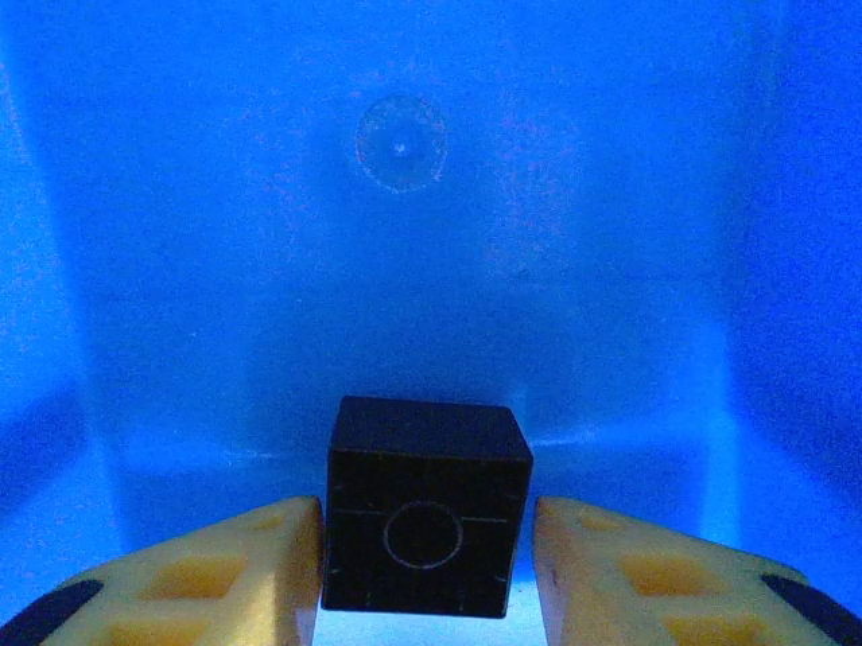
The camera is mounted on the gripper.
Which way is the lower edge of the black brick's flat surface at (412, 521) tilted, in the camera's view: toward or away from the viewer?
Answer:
away
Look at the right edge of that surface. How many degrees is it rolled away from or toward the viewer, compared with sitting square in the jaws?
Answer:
0°
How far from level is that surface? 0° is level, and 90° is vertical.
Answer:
4°
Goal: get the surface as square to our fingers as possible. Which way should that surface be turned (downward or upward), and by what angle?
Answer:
turn it down by 13°
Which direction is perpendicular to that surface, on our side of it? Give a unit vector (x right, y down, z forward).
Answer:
(0.02, 0.22, -0.98)
